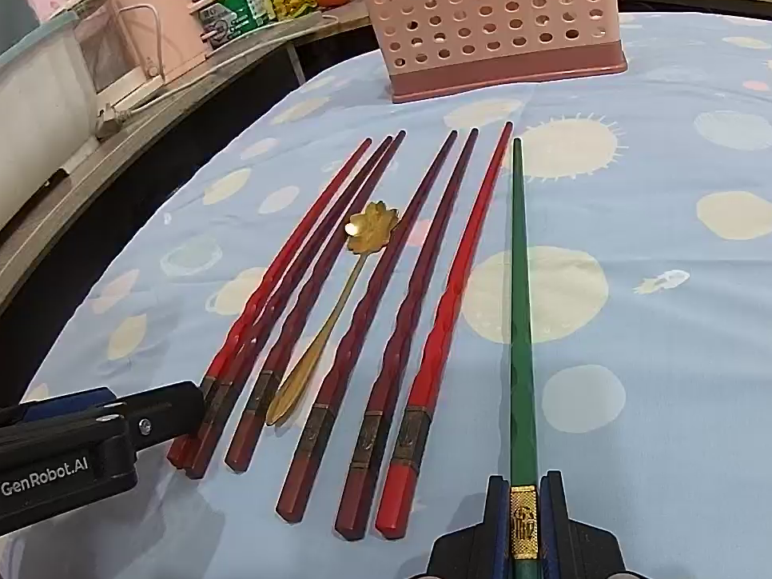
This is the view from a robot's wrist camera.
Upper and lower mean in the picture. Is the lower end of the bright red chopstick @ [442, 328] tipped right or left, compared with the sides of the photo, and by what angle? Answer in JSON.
{"direction": "left", "degrees": 17}
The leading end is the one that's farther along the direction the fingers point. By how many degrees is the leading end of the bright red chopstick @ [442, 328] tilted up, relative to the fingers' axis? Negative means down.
38
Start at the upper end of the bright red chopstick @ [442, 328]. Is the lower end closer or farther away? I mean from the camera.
closer
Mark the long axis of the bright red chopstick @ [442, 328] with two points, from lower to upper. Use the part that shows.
[386, 538] and [509, 123]
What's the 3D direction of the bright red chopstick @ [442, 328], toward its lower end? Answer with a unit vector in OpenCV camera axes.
x=-0.29, y=0.68, z=-0.67
